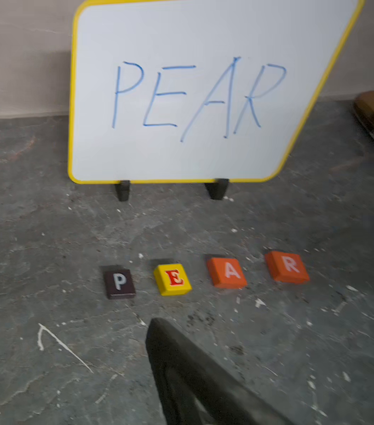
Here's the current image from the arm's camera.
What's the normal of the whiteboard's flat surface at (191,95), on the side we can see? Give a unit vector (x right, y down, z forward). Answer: (0.41, 0.54, -0.73)
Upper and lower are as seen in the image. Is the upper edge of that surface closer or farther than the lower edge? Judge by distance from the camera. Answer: Closer.
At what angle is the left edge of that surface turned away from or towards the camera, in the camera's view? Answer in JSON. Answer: {"direction": "towards", "degrees": 27}
